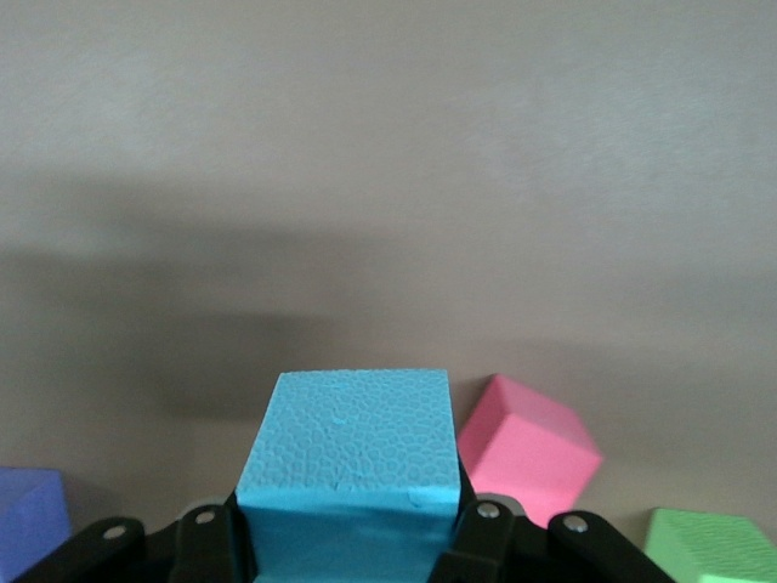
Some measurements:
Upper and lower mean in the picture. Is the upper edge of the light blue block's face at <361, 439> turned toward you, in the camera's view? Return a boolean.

False

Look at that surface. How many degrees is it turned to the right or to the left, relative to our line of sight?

6 deg left.

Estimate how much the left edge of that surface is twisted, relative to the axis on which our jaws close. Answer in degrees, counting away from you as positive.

1

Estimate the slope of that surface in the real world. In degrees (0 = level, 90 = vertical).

81 deg.

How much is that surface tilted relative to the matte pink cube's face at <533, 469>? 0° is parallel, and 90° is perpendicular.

80 deg.

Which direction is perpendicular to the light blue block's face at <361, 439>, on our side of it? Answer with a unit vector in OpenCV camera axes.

[-0.03, -0.93, -0.36]

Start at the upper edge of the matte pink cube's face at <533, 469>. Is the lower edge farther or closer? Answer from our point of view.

Farther.

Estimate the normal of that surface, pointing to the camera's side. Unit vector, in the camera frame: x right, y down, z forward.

[-0.09, 0.19, -0.98]

